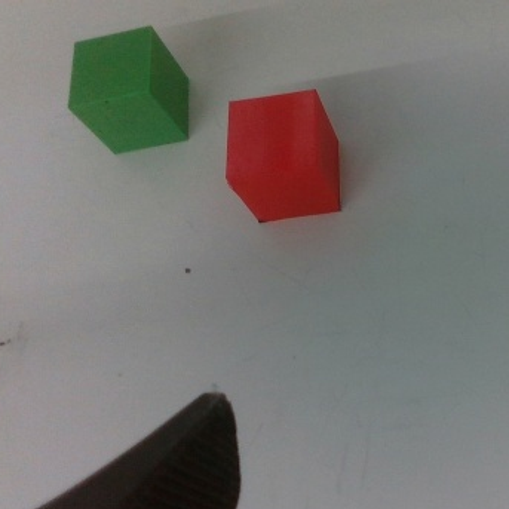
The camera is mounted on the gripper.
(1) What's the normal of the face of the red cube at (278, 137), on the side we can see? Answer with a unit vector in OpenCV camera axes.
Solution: (-0.37, -0.41, -0.83)
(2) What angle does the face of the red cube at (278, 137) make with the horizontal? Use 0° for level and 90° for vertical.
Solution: 2°.
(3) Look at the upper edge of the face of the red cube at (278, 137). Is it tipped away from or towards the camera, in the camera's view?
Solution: Away.
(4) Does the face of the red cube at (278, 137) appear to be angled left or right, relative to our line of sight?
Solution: Left.
